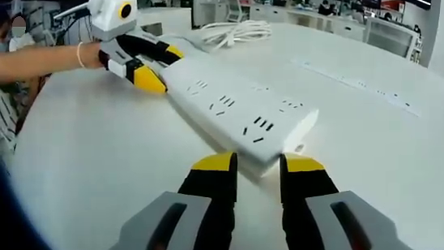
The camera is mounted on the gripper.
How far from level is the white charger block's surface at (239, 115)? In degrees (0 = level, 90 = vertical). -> 15 degrees.
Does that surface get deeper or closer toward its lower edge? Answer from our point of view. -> Closer.
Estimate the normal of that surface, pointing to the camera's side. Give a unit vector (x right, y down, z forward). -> (-0.25, -0.60, -0.76)
